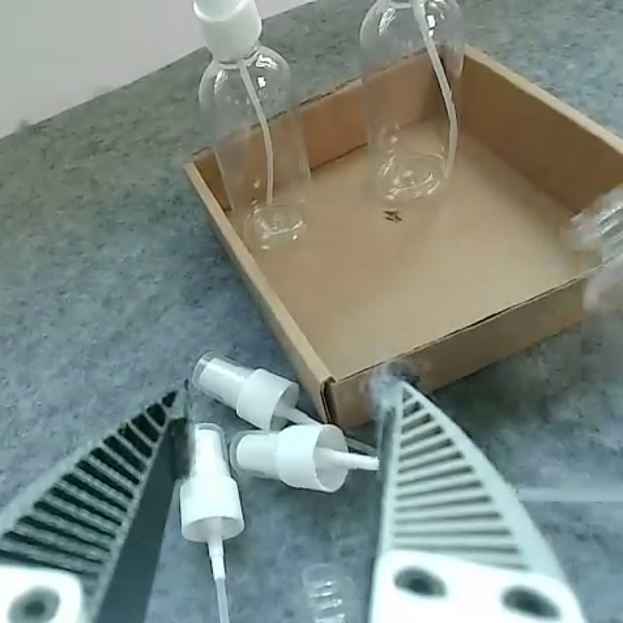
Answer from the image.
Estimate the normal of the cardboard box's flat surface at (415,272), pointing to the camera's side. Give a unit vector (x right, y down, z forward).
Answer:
[-0.13, -0.59, -0.80]
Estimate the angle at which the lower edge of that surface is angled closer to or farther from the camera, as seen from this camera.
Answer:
40 deg closer
